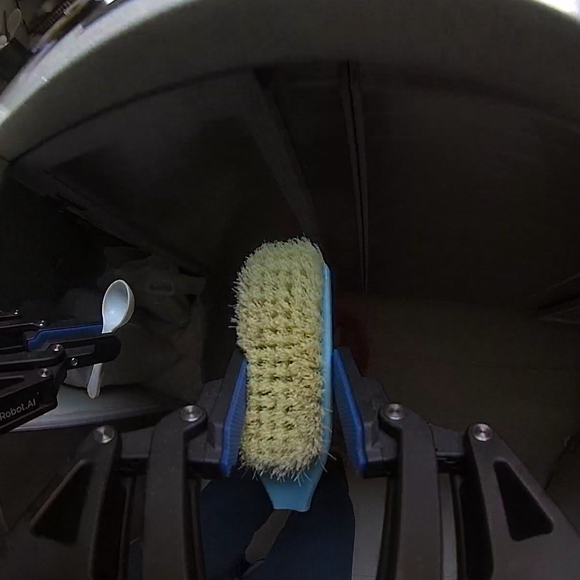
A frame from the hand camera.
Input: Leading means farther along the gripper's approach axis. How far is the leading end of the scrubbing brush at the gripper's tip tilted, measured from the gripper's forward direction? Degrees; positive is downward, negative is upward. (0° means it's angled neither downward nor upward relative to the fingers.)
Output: -58
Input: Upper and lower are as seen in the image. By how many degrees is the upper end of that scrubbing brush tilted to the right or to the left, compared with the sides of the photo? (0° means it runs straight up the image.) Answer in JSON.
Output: {"direction": "left", "degrees": 1}
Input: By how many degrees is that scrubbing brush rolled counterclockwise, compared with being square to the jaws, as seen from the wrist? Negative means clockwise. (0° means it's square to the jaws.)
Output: 2
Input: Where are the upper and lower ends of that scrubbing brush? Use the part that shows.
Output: (x=282, y=239) and (x=289, y=510)
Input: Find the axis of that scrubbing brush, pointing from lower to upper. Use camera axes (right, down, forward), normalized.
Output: x=-0.02, y=-0.96, z=0.26
